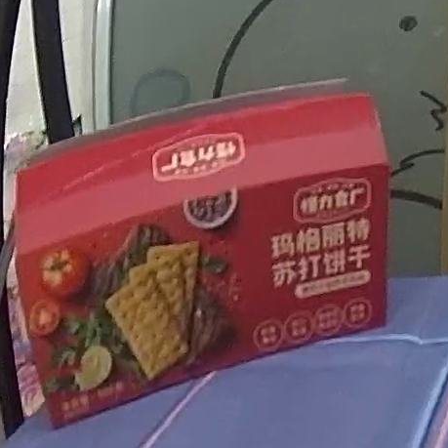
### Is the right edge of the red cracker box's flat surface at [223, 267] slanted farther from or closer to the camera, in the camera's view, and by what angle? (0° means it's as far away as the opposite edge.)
farther by 8 degrees

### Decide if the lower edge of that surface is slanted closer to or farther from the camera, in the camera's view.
farther

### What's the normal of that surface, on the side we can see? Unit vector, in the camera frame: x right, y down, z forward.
x=0.13, y=0.14, z=-0.98

